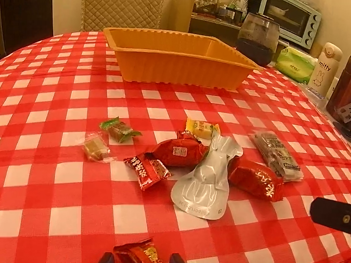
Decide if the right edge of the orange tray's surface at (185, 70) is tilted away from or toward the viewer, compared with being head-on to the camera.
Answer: Away
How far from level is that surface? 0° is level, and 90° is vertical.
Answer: 73°
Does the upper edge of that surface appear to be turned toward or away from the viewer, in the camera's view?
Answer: Toward
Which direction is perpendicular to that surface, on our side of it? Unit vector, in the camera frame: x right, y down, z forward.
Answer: (0.19, 0.81, -0.55)
